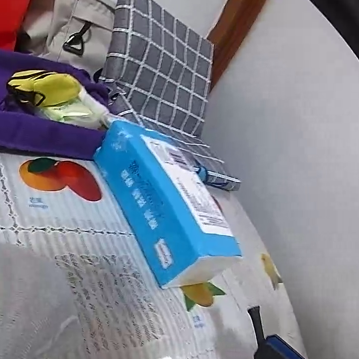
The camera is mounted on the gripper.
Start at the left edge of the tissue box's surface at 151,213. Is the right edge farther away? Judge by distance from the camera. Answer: No
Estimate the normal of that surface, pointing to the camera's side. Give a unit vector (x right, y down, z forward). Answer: (-0.62, -0.08, -0.78)
